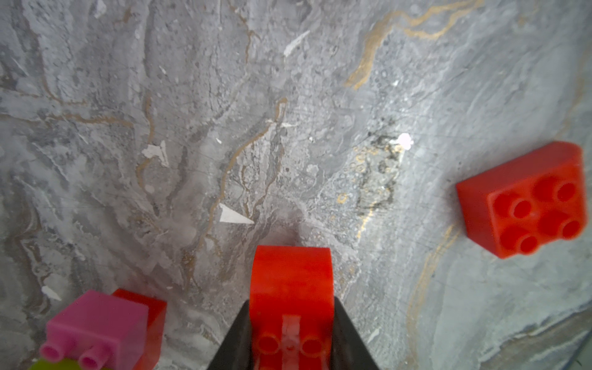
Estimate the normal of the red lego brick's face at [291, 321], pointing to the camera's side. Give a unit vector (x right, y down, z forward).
x=-0.04, y=-0.05, z=-1.00
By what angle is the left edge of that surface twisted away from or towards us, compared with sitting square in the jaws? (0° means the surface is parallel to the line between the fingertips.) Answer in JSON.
{"direction": "away", "degrees": 4}
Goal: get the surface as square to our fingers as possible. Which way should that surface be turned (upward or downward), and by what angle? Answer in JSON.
{"turn": "down", "degrees": 29}
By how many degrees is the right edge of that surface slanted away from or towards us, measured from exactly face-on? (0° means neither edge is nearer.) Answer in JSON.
{"direction": "towards", "degrees": 4}
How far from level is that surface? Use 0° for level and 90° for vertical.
18 deg
